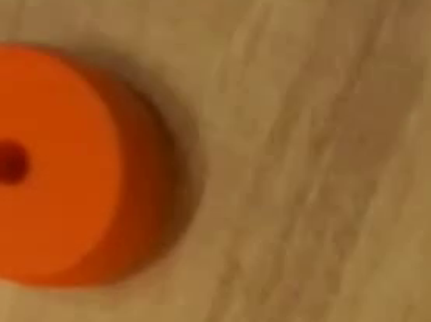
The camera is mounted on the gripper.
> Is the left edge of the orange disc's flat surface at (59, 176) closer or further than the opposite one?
Further.
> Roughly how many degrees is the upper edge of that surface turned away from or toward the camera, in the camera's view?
Away from the camera by 8 degrees.
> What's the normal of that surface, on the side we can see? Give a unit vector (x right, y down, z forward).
(-0.59, -0.12, -0.80)
